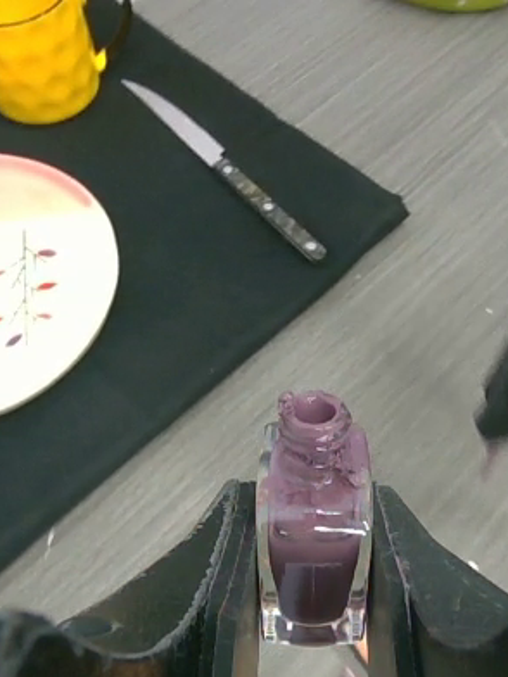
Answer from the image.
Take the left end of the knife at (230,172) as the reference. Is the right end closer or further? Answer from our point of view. Closer
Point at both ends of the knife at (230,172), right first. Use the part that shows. (321,259) and (128,74)
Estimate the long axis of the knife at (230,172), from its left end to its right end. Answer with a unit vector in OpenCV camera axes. (0.58, 0.64, -0.50)
